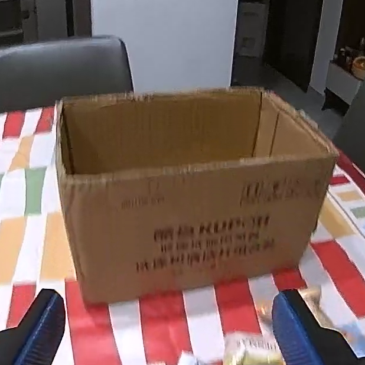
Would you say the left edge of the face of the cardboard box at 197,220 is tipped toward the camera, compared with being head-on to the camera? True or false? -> True
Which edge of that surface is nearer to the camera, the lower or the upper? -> Upper
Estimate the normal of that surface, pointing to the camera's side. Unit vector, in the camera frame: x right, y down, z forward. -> x=0.26, y=0.59, z=-0.77
